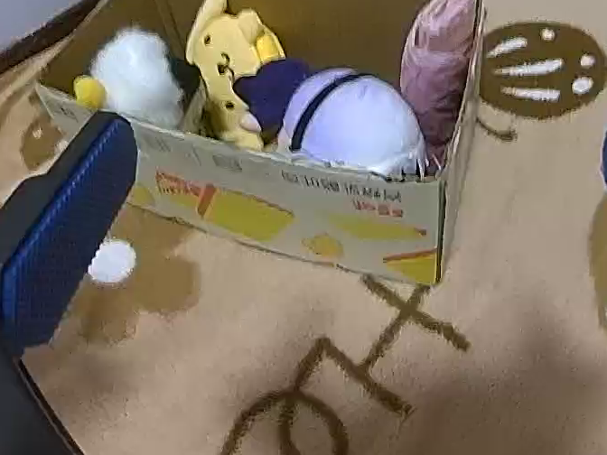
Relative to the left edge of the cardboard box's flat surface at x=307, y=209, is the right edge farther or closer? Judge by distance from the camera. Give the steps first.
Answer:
Normal (right, down, forward): [-0.33, 0.84, -0.42]
Result: Closer
